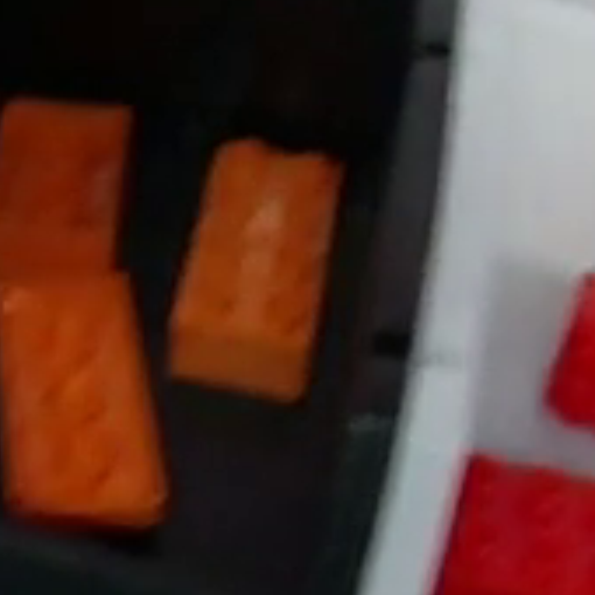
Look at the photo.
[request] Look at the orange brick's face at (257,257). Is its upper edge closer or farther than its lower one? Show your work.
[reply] Normal (right, down, forward): [0.11, -0.64, -0.76]
Result: farther
